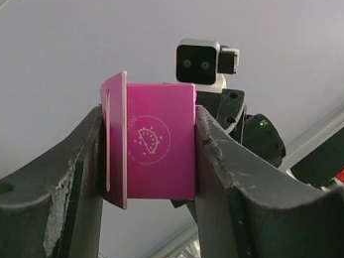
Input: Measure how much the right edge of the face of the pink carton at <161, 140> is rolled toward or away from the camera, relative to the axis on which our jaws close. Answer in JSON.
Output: {"direction": "away", "degrees": 5}
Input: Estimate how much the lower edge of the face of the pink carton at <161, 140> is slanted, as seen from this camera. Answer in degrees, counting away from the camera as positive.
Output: -1
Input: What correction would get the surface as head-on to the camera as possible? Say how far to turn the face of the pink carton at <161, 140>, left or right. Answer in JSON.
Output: {"turn": "left", "degrees": 5}
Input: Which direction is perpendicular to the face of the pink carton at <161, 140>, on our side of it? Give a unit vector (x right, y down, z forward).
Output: (0.12, -0.05, -0.99)
